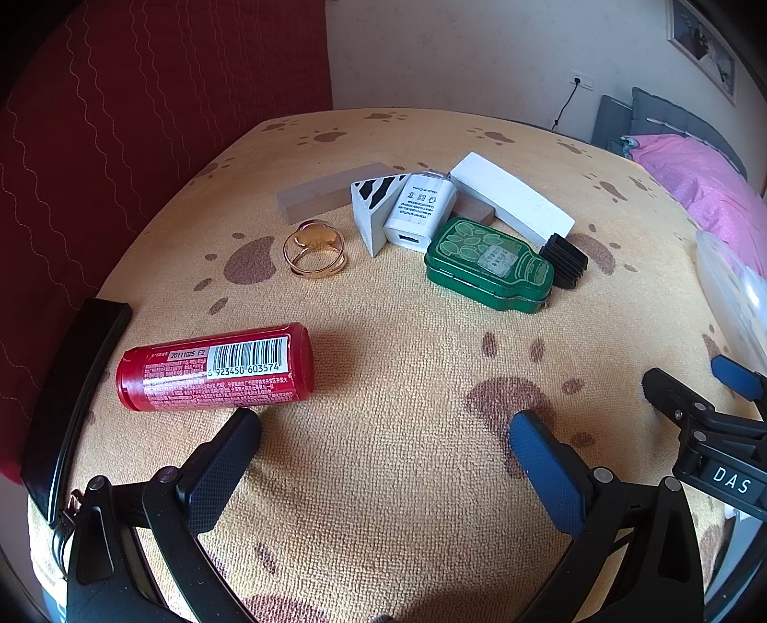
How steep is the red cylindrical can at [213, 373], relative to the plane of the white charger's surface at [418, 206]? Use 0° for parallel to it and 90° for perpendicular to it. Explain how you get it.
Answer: Ends: right [313, 363]; left [115, 380]
Axis, left to right (right, down, forward): (0.99, -0.11, 0.10)
Other normal: (-0.20, -0.30, -0.93)
Result: 15°
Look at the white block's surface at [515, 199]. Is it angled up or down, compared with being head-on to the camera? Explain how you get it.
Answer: Normal (right, down, forward): (-0.23, -0.18, -0.96)
Result: up
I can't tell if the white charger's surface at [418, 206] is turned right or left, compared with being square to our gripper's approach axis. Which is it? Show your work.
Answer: Normal (right, down, forward): (-0.20, -0.30, -0.93)
Fingers: (-0.01, -0.22, 0.98)
Result: left
